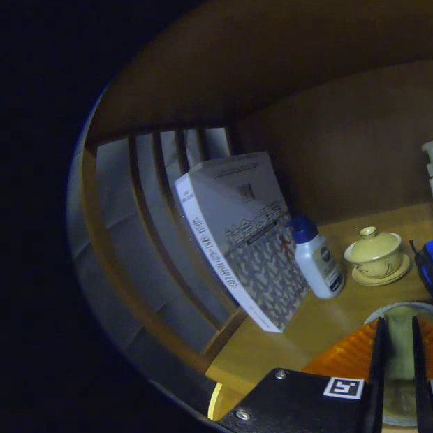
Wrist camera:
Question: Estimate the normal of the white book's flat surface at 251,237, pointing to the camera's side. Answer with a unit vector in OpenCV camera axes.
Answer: [0.56, -0.23, -0.80]

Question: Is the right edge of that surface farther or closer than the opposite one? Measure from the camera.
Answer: farther

